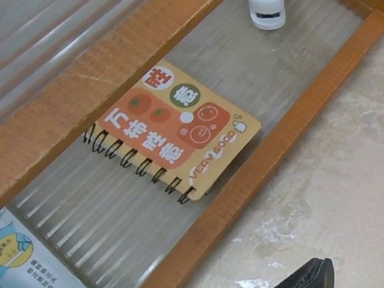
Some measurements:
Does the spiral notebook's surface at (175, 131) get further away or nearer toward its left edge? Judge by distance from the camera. further away
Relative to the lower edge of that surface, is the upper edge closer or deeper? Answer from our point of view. deeper
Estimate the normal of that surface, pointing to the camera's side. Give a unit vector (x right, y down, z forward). x=-0.21, y=-0.42, z=-0.88
